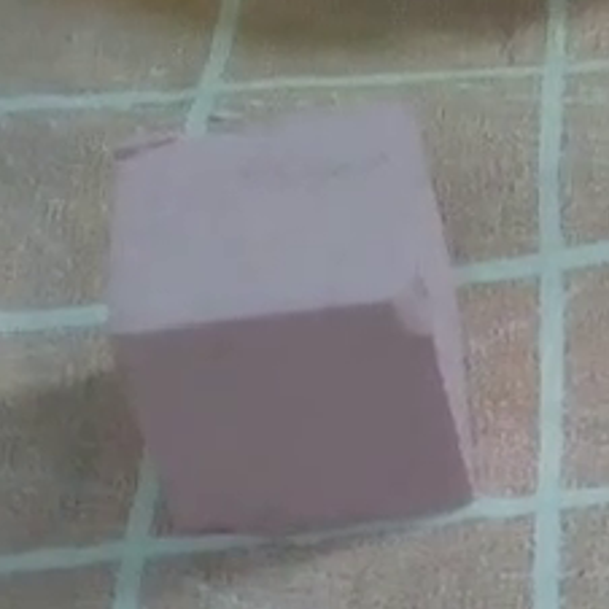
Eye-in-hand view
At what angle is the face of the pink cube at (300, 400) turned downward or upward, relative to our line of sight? Down by 45°
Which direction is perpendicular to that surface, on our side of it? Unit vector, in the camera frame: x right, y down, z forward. [-0.03, 0.68, -0.73]
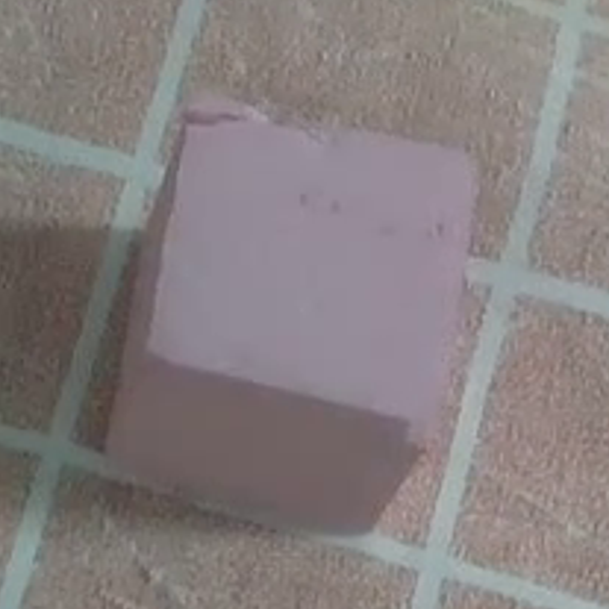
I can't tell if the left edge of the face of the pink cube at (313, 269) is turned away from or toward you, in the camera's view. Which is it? Toward
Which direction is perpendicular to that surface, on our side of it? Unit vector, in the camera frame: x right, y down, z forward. [0.23, -0.44, -0.87]
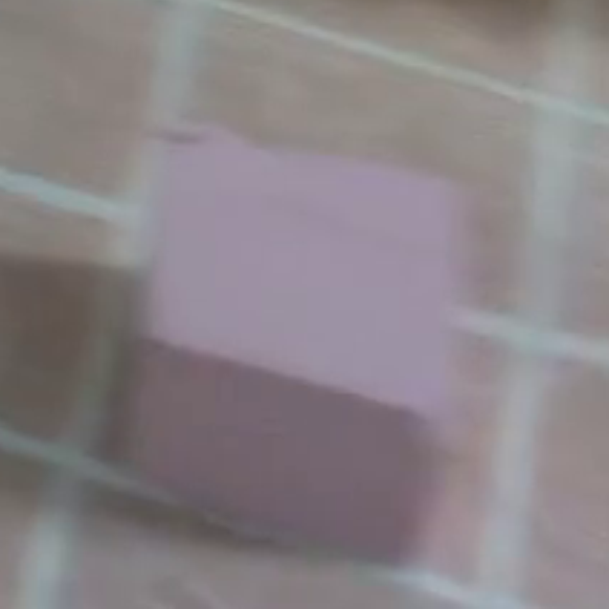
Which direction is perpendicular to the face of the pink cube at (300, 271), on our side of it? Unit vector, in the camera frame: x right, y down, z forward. [0.16, -0.58, -0.80]
